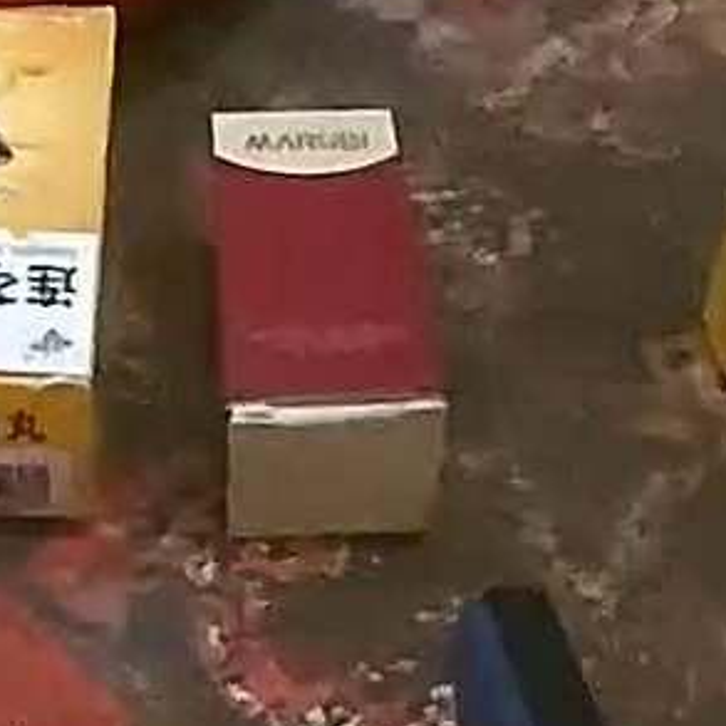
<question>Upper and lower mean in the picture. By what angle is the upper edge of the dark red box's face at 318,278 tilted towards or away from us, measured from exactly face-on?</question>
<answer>46° away</answer>
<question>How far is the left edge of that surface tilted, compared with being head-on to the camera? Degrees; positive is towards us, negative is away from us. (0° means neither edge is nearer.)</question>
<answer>4</answer>
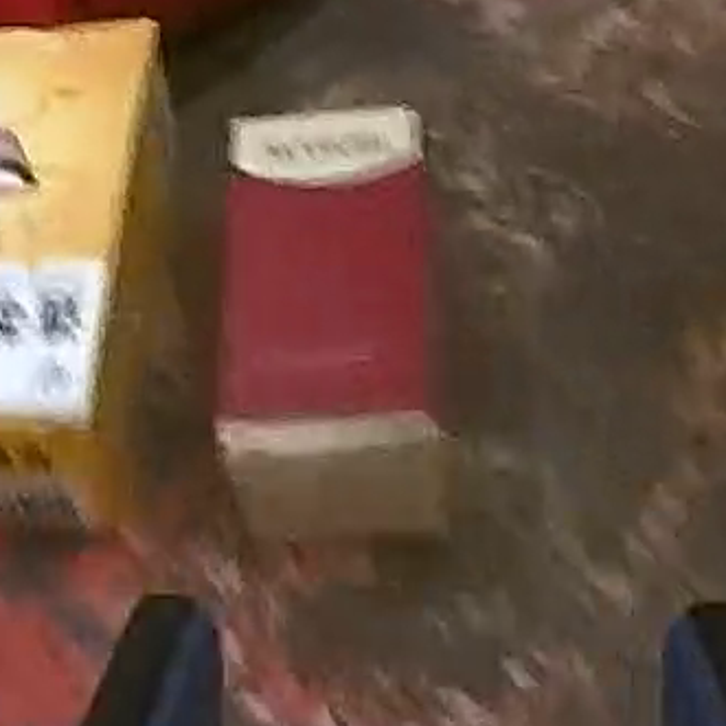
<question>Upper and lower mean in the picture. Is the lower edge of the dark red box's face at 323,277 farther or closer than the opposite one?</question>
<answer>closer</answer>
